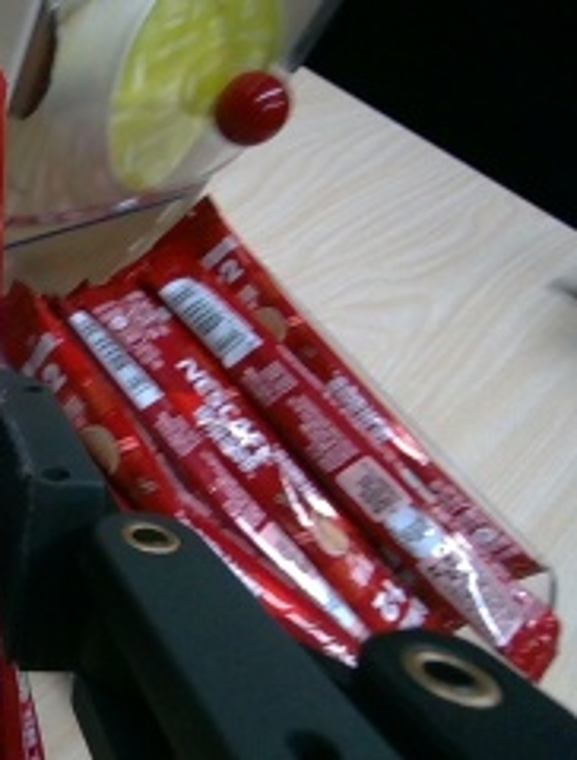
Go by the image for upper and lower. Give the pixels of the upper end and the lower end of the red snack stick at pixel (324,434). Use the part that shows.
(157,254) and (549,673)

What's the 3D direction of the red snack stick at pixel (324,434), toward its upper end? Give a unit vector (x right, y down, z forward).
[-0.63, -0.77, 0.12]

